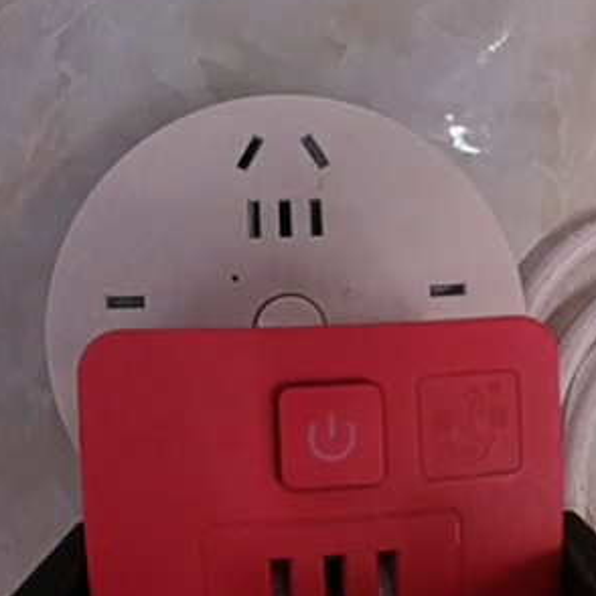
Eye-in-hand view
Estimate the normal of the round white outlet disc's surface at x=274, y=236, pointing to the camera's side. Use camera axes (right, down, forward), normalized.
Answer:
[0.05, -0.12, -0.99]
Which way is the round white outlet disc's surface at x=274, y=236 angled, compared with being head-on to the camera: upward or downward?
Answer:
Upward.
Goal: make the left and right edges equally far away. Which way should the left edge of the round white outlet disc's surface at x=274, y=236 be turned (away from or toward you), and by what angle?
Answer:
Turn it 1° away from me.
